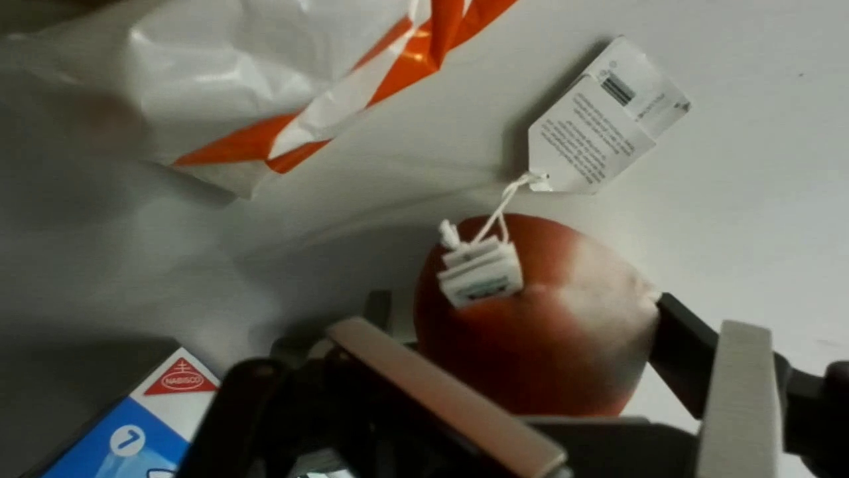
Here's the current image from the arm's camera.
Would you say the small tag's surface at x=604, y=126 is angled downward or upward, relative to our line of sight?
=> down
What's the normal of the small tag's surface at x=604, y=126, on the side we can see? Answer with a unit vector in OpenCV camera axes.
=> (-0.24, 0.44, -0.86)
